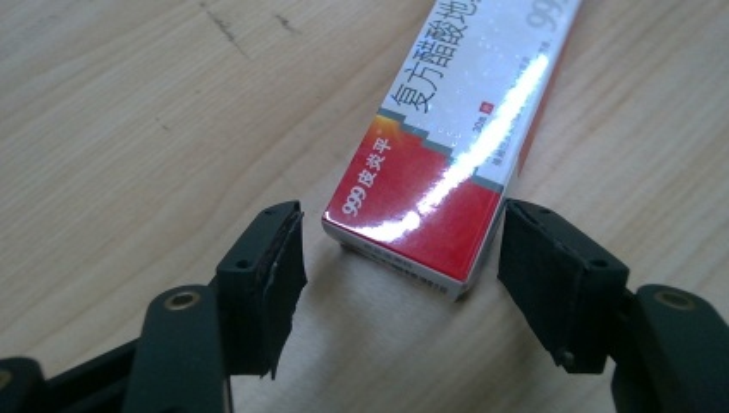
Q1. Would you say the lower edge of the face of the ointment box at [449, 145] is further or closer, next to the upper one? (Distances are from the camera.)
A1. Closer.

